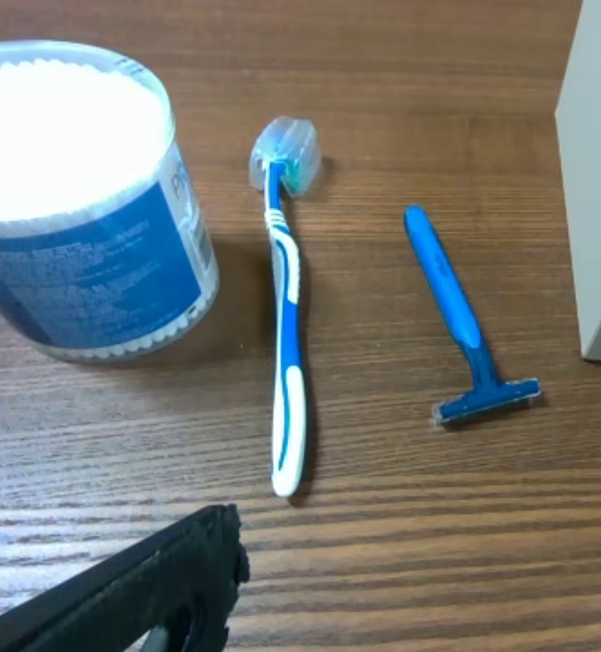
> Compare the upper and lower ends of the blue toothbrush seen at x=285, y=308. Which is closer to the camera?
Lower.
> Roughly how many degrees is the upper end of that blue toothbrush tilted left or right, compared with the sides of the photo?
3° left.
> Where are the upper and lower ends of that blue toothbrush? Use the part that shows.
x=276, y=116 and x=295, y=494
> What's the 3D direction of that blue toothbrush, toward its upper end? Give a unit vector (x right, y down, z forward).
[-0.05, -0.82, 0.57]
